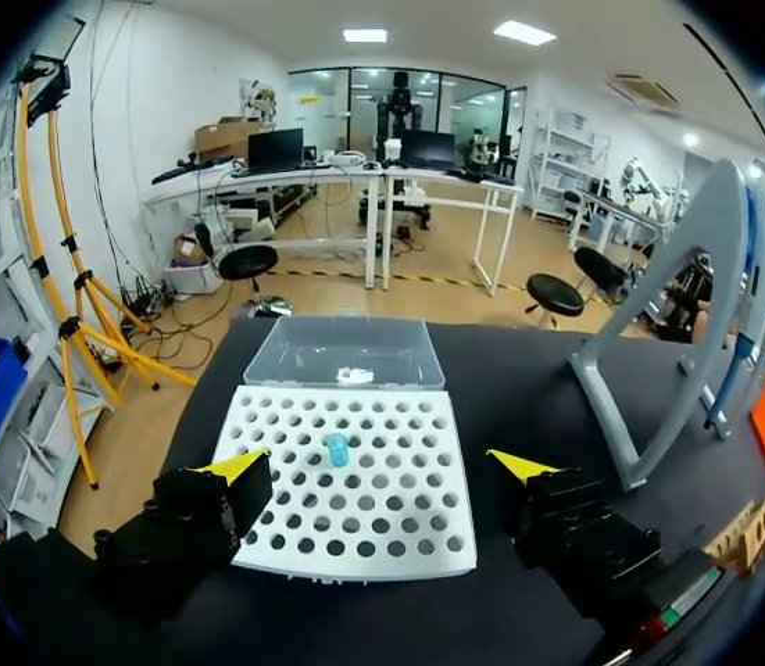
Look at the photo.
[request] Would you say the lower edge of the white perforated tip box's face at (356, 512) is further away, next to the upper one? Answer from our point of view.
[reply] No.
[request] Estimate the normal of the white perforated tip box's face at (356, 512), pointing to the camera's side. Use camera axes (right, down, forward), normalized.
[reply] [0.08, -0.76, -0.64]
